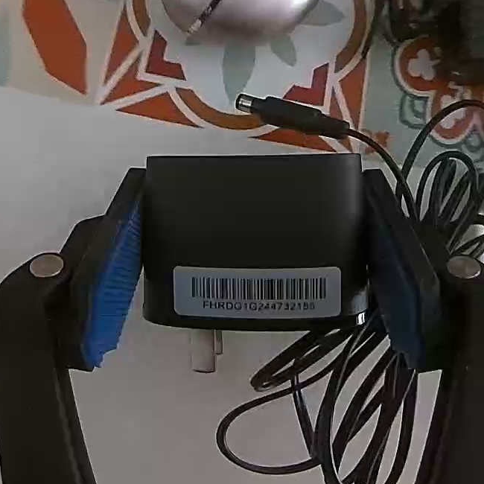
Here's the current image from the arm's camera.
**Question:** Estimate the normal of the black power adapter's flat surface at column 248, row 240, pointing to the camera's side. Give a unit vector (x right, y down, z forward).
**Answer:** [-0.11, 0.06, -0.99]

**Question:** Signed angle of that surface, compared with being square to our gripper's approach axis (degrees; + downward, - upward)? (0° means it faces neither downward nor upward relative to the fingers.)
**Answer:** -34

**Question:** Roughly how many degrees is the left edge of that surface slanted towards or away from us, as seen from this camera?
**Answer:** 6° away from us

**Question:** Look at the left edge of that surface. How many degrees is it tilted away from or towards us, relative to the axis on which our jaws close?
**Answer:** 6° away from us

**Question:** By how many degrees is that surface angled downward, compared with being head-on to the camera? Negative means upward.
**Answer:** 3

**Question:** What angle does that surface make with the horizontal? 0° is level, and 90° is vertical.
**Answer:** 10°

